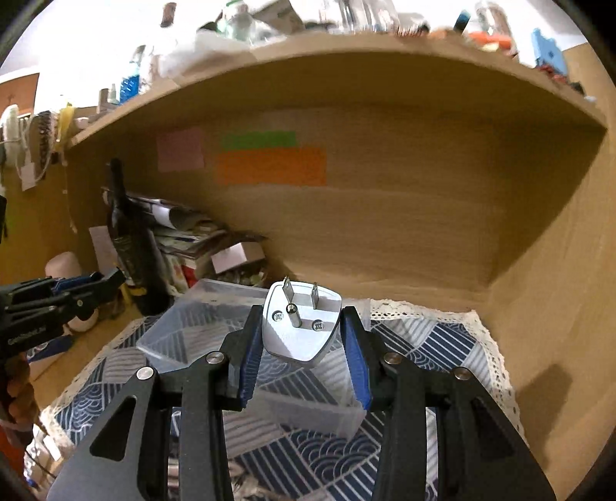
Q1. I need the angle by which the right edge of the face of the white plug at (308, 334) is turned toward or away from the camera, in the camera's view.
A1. 1 degree away

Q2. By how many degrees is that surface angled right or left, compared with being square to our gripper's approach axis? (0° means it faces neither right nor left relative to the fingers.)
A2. 1 degree left

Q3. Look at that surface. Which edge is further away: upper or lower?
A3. Upper

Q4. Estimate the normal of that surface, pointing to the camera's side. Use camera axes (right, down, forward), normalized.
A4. [0.01, -0.50, -0.87]

